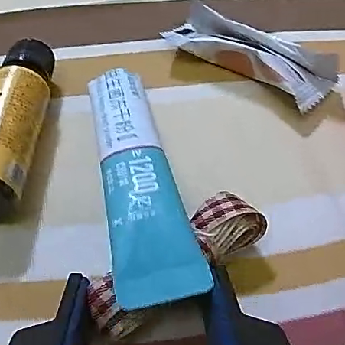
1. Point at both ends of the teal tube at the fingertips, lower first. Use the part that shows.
(165,304) and (113,69)
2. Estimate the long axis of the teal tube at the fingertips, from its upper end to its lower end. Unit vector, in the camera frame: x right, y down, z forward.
[0.21, 0.70, -0.68]
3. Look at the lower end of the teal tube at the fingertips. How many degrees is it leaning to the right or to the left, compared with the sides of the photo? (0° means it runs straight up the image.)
12 degrees to the right
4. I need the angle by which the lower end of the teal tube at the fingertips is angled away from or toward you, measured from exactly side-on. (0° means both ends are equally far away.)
46 degrees toward me
